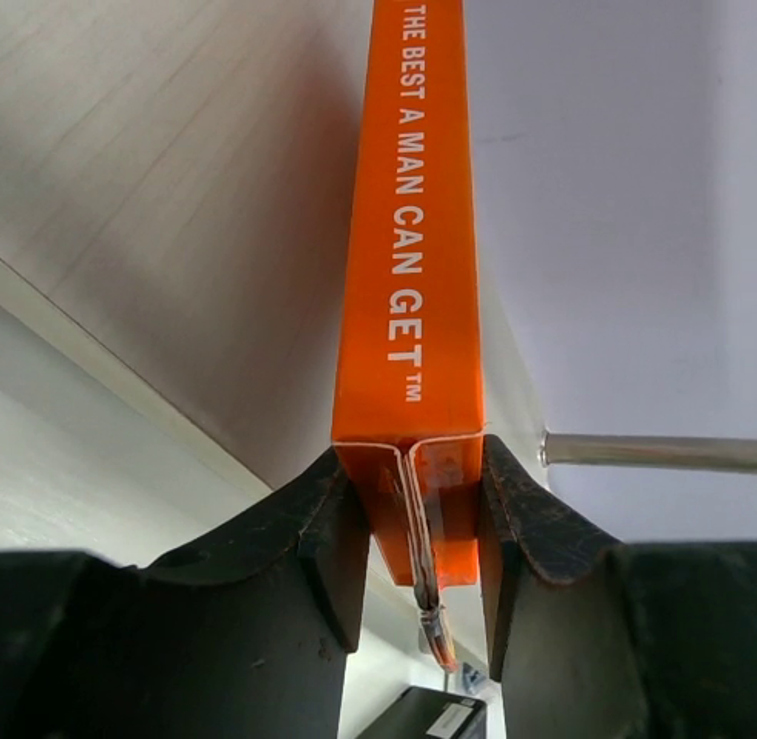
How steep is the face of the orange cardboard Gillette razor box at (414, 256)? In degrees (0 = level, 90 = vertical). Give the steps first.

Normal (right, down, forward): x=-0.14, y=-0.50, z=-0.85
Up: x=0.87, y=-0.02, z=-0.49
Result: 72 degrees

